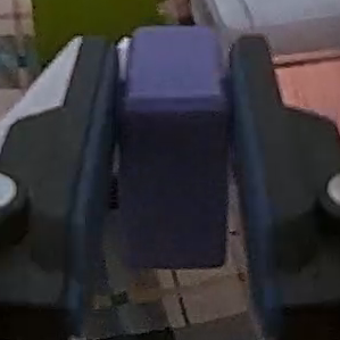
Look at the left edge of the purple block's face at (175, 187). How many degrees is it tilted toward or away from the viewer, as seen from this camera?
toward the viewer by 4 deg
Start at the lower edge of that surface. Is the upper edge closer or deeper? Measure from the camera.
closer
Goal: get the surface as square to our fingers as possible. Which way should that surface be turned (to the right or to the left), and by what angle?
turn it to the left by 2 deg
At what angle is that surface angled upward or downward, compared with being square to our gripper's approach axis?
downward by 4 deg
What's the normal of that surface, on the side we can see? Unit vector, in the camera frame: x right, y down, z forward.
[0.04, 0.68, -0.73]
